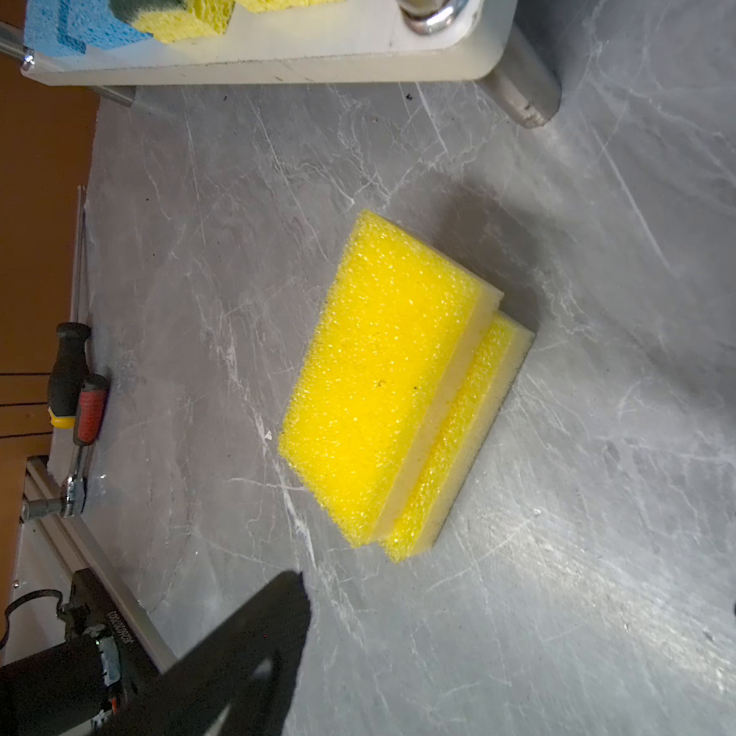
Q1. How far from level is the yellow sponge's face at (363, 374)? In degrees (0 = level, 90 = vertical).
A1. 1 degree

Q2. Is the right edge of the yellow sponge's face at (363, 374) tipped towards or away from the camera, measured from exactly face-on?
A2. Towards the camera

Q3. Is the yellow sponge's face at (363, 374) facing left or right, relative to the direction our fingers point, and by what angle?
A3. 32 degrees left

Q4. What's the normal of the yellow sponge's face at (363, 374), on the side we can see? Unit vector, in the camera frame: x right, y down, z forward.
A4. [-0.75, 0.00, -0.66]

